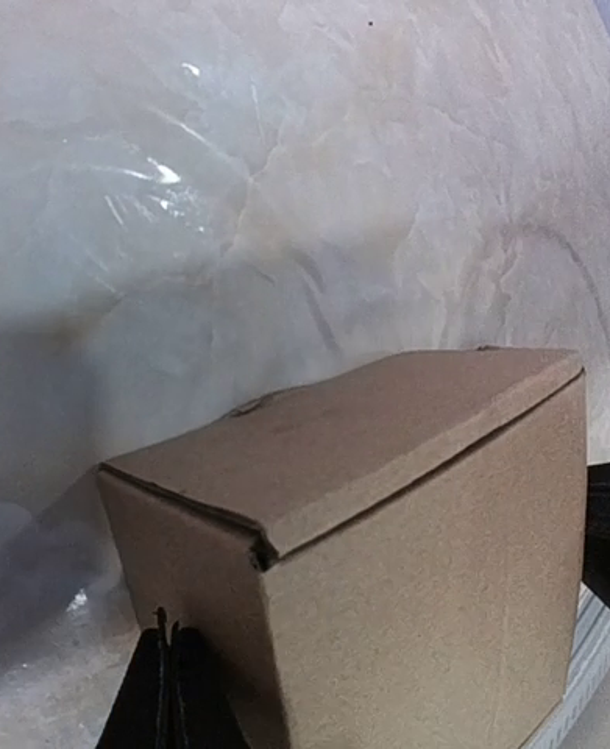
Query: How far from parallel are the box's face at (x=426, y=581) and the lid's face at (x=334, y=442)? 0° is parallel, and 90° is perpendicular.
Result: 89 degrees
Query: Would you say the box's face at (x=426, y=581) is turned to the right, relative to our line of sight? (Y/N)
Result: Y
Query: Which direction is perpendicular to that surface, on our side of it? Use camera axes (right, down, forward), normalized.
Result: x=0.61, y=0.02, z=-0.79
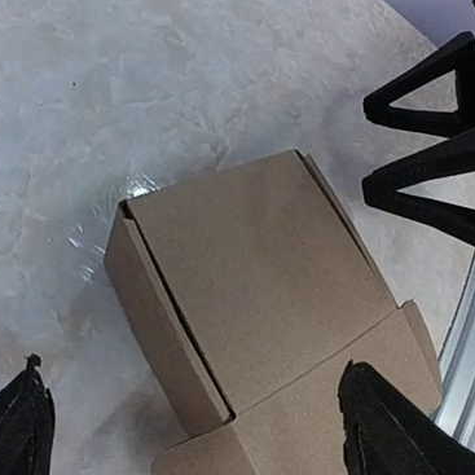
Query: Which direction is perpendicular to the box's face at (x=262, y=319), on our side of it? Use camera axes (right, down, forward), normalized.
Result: x=0.37, y=-0.41, z=-0.83
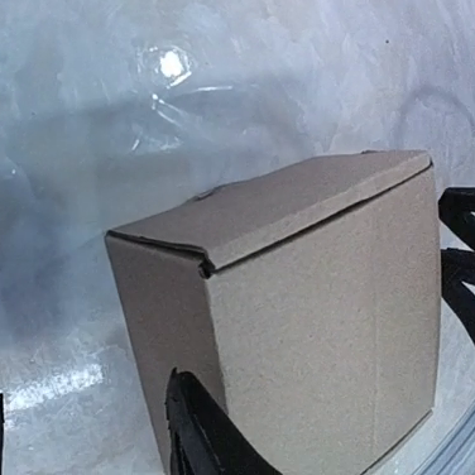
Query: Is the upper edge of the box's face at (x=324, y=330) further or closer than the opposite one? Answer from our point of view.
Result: Closer
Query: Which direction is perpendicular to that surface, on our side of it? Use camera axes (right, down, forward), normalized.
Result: x=0.59, y=0.11, z=-0.80
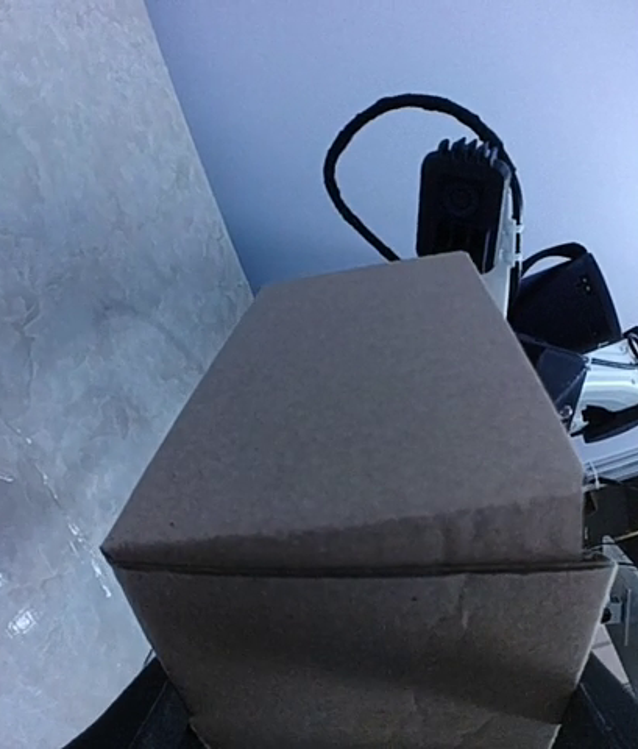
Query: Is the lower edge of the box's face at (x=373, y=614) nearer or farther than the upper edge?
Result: Farther
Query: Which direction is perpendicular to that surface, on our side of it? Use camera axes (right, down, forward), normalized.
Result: x=-0.08, y=0.34, z=-0.94
